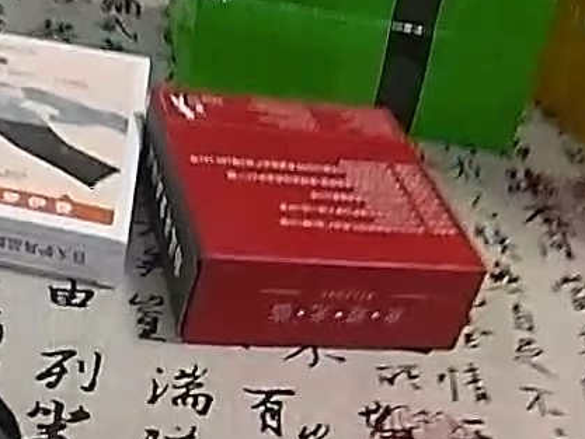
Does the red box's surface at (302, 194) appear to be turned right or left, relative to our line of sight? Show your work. Normal (right, down, forward): (0.26, -0.80, -0.55)
Result: Right
